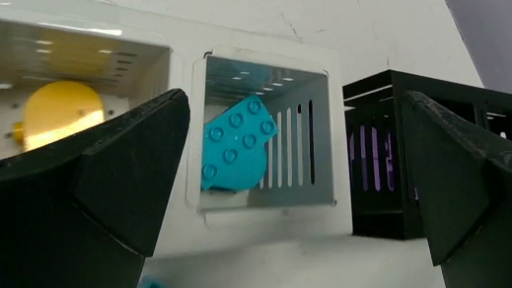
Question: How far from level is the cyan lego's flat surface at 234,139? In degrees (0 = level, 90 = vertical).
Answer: 7°.

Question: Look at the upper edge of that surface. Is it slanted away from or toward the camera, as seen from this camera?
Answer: Away from the camera.

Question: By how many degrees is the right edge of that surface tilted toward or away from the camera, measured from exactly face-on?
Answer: 18° away from the camera.

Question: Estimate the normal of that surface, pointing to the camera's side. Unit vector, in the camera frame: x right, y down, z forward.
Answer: (0.35, -0.20, -0.92)

